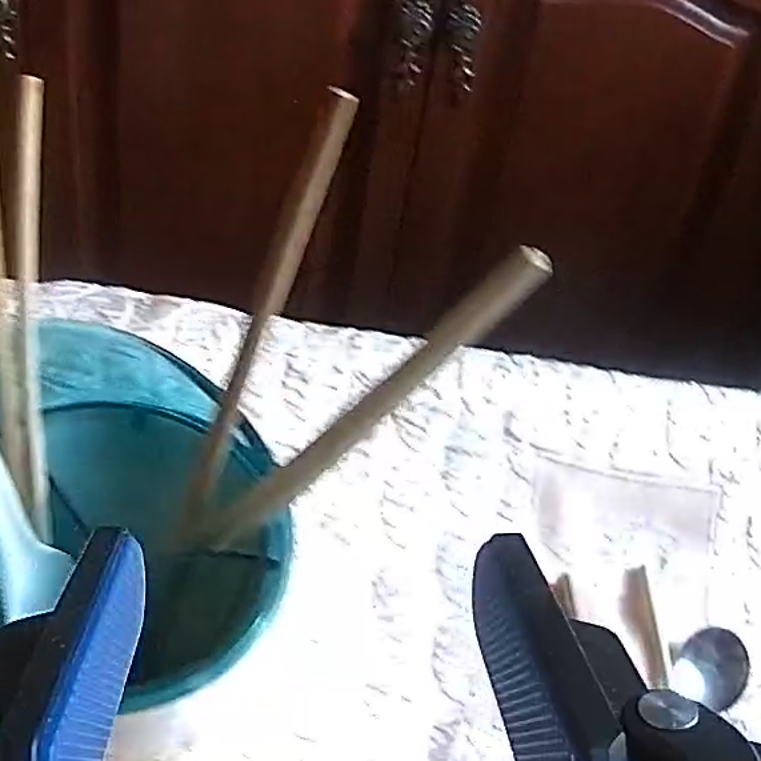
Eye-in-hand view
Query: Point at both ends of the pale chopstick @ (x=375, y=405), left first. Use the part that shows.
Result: (x=204, y=554) and (x=543, y=254)
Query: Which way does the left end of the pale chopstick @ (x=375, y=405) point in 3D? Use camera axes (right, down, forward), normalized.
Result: (-0.64, 0.58, 0.50)
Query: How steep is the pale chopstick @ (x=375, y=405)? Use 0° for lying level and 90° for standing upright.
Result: 59 degrees
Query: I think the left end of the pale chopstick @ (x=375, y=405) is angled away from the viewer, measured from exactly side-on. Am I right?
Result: Yep
